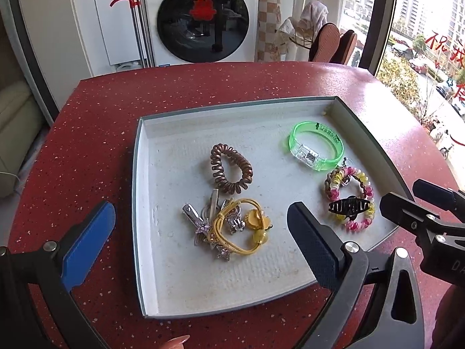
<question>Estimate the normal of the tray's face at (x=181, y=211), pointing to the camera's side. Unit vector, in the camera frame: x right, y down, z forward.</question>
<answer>[0.05, -0.58, -0.81]</answer>
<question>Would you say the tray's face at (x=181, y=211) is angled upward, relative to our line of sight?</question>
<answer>yep</answer>
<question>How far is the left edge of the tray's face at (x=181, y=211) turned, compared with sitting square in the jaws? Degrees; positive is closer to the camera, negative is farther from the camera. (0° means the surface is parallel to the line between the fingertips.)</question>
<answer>-5</answer>
